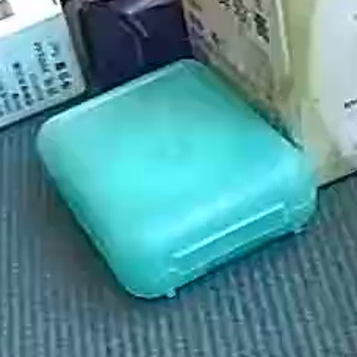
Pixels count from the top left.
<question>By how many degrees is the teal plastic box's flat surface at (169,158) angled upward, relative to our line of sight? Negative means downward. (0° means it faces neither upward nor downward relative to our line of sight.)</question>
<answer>48</answer>
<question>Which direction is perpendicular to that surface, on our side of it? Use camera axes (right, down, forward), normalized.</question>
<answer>(-0.19, -0.71, -0.67)</answer>
